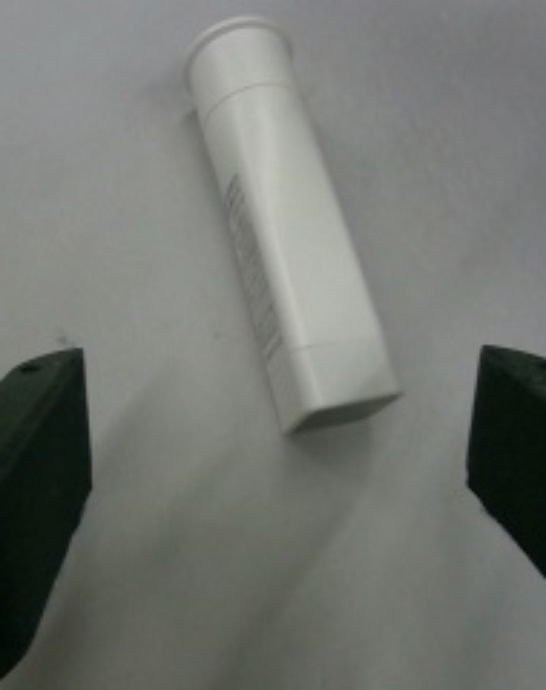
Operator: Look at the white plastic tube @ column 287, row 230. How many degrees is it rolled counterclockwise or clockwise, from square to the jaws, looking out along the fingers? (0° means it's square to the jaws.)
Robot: CCW by 17 degrees
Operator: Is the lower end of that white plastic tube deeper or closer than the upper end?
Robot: Closer
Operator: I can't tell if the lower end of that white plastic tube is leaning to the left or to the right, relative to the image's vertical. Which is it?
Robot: Right
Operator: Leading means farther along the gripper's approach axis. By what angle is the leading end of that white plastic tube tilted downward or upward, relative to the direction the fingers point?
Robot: Up by 53 degrees
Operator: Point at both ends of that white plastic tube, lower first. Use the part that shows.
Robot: column 345, row 422 and column 224, row 22
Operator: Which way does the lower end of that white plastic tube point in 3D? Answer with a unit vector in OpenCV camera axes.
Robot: x=0.25, y=0.92, z=-0.30
